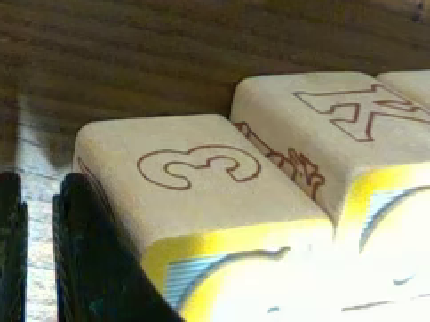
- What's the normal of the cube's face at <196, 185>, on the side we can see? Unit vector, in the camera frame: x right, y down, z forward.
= (0.19, -0.83, -0.52)
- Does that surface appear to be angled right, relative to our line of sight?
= Yes.
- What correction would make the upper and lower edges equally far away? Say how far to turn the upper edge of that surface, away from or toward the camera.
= Turn it 55 deg toward the camera.
